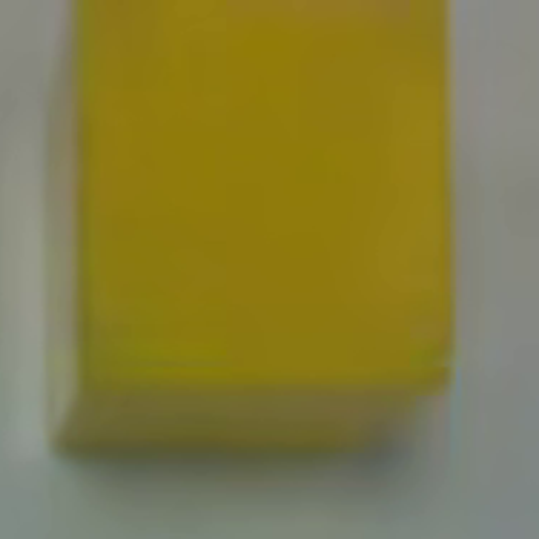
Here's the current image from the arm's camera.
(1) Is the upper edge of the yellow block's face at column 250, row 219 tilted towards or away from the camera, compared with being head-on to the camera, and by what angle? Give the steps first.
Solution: Normal (right, down, forward): (0.22, -0.20, -0.96)
Result: 14° away from the camera
